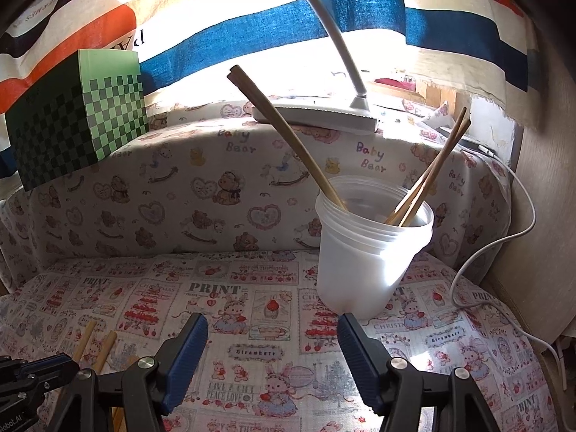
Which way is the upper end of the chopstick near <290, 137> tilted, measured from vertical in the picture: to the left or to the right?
Left.
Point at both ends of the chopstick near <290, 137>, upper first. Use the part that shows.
<230, 68> and <343, 212>
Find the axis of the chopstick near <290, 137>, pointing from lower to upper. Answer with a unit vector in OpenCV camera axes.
x=-0.59, y=-0.73, z=-0.36
